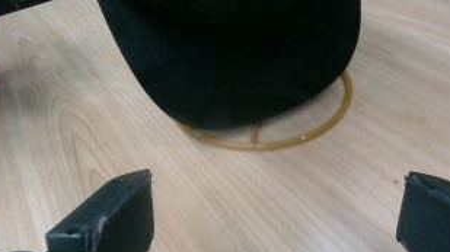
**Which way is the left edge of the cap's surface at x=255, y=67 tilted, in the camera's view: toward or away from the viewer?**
toward

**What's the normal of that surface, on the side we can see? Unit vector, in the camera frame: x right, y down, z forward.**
[0.30, 0.16, -0.94]

